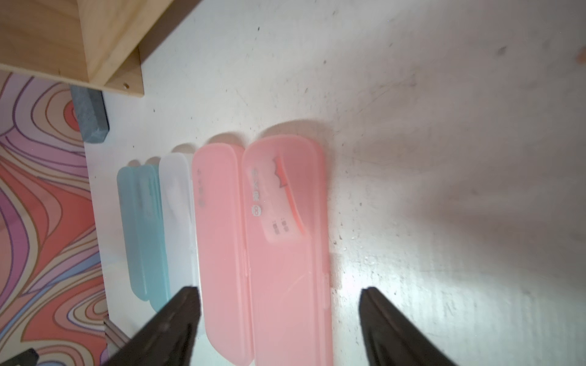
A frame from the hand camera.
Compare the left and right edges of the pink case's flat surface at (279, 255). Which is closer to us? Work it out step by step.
Normal (right, down, forward): [-0.53, 0.13, -0.84]
Result: right
